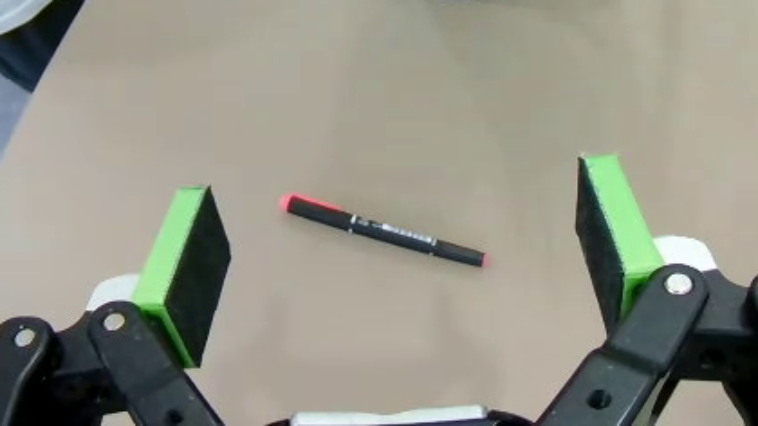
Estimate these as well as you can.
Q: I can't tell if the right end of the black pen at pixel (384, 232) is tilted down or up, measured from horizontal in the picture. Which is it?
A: down
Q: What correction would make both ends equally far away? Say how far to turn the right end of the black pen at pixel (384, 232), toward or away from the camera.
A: turn it 6 degrees away from the camera
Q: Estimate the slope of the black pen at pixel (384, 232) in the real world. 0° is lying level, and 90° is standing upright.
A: 0 degrees
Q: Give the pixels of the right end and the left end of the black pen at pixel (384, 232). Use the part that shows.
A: (487, 262) and (282, 199)
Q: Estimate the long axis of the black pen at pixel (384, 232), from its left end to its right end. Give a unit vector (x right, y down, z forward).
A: x=0.95, y=0.30, z=-0.11
